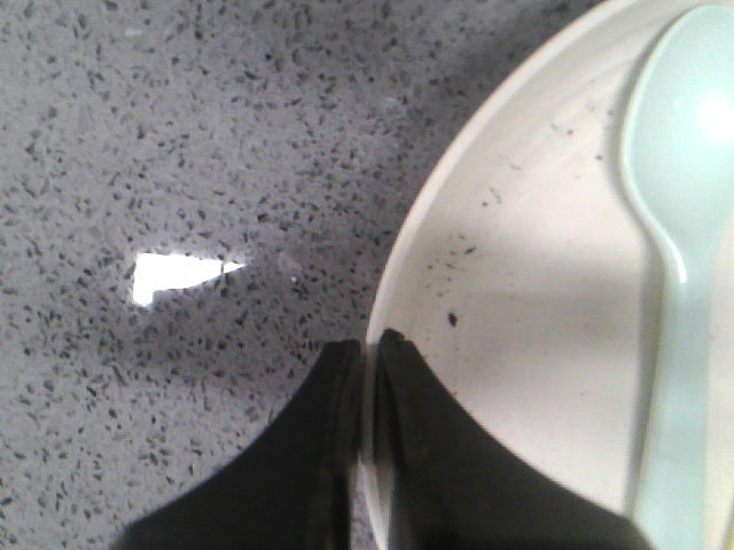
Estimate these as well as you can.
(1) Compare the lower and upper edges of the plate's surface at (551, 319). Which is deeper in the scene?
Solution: the lower edge
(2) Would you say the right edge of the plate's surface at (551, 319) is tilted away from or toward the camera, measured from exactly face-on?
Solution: away
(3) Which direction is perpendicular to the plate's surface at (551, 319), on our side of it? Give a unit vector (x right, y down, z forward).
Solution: (0.08, 0.22, -0.97)
